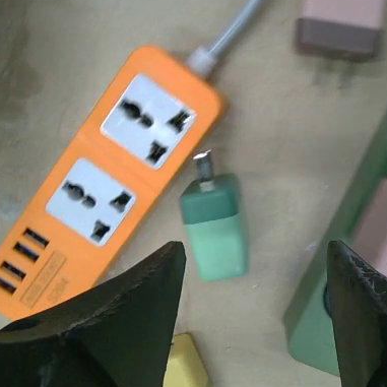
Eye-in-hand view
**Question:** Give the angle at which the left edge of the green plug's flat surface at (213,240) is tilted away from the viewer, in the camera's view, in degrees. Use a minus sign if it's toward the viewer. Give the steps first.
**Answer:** Normal (right, down, forward): [-0.14, 0.24, -0.96]
Result: 6

